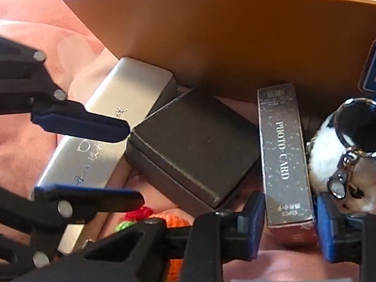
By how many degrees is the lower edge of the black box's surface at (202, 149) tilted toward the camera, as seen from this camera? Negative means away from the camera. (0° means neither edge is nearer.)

33

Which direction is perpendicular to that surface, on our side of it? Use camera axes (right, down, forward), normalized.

[0.13, -0.56, -0.82]

